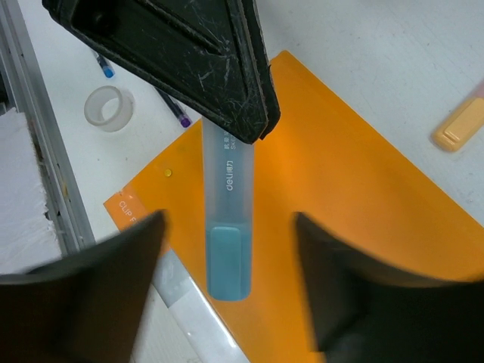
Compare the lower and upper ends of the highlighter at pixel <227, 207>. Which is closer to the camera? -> upper
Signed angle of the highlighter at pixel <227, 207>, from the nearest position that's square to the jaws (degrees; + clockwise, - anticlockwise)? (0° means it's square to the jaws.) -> -3
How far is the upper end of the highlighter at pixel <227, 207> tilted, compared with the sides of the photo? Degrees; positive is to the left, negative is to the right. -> 2
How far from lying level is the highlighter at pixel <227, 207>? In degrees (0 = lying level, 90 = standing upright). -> 21 degrees
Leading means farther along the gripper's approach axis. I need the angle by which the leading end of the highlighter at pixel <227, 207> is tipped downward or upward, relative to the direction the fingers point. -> up by 49 degrees
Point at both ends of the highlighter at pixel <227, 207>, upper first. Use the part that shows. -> <224, 117> and <231, 301>
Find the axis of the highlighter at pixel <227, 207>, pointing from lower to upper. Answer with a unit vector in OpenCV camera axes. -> x=-0.03, y=-0.99, z=-0.15
